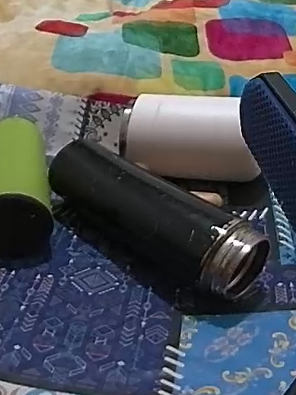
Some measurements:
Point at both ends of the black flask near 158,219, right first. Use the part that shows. 261,279 and 57,153
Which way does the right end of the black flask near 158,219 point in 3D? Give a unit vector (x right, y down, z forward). [0.69, 0.45, -0.57]
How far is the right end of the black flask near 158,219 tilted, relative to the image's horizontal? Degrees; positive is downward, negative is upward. 32
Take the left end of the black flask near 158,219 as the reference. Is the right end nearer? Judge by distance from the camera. yes
